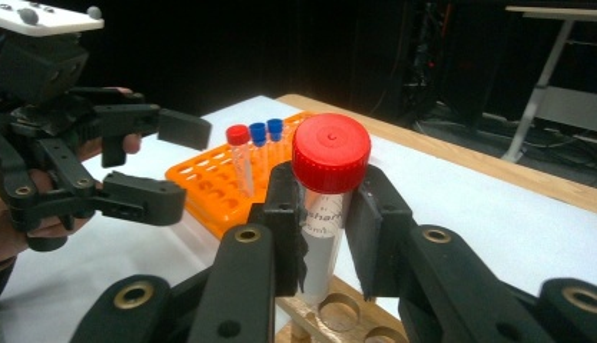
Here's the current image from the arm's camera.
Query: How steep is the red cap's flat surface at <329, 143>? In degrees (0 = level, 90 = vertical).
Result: 23 deg
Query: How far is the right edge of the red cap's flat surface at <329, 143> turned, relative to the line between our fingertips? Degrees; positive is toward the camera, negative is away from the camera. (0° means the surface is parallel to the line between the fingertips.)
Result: -2
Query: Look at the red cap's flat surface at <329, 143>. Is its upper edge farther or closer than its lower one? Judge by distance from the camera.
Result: farther
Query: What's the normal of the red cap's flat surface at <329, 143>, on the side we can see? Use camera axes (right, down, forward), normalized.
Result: [0.05, -0.56, -0.83]
